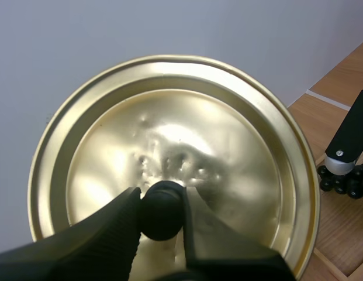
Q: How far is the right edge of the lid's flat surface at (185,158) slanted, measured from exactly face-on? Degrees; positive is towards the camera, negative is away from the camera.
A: 6
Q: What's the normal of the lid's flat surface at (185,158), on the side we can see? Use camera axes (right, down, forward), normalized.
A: [-0.12, -0.01, -0.99]
